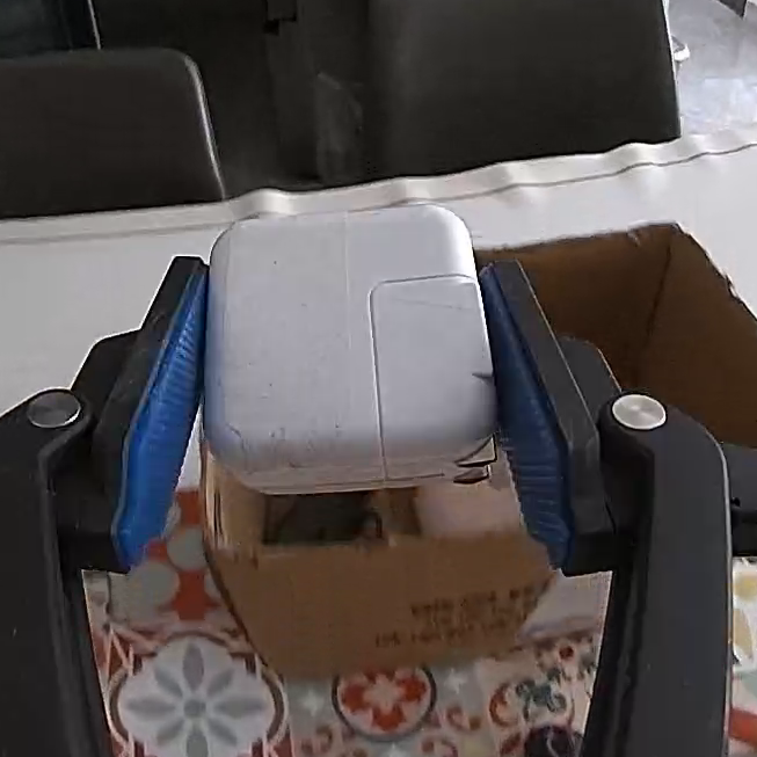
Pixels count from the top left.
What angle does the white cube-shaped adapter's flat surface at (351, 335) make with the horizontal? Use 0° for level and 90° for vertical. 19 degrees
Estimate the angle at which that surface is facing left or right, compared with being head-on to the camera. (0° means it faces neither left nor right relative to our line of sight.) left by 6 degrees
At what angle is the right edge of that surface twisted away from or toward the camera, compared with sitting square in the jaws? toward by 7 degrees
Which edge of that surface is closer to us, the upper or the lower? lower
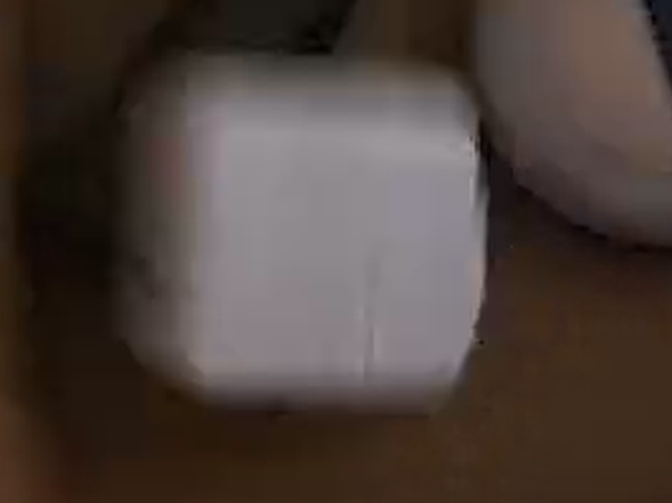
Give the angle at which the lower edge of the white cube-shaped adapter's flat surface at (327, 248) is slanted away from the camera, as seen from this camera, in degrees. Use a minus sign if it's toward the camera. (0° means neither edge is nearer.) 0
